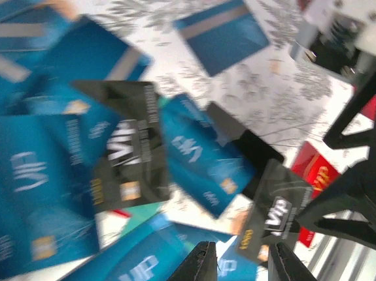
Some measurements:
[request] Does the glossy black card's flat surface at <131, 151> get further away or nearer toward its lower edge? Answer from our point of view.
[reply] Nearer
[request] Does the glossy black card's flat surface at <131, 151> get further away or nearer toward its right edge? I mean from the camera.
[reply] Further away
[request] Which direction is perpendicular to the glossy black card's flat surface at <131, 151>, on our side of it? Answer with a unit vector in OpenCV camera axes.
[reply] [0.35, -0.23, -0.91]
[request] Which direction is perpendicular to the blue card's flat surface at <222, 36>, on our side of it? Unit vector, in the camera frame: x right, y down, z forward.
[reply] [0.34, -0.25, -0.91]
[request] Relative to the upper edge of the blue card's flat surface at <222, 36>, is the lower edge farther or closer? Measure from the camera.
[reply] Closer
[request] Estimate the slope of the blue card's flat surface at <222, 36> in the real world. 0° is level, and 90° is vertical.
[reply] 1°
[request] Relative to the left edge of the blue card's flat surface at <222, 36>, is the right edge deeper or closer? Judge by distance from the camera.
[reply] Deeper
